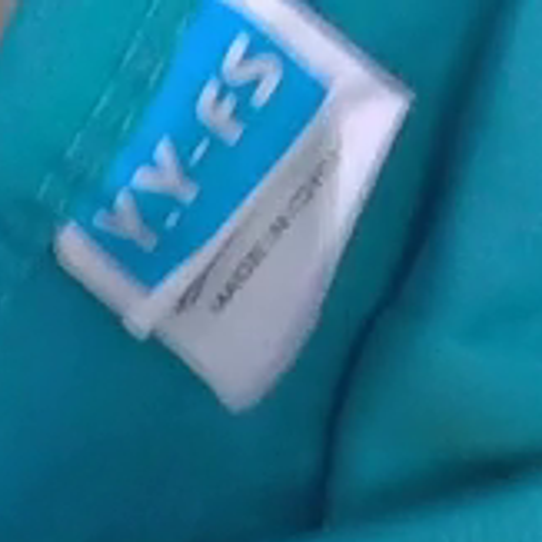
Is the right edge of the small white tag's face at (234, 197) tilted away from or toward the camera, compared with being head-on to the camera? Away.
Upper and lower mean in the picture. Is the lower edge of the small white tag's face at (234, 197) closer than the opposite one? No.
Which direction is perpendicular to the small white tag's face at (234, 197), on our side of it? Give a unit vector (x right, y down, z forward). [0.22, 0.22, -0.95]
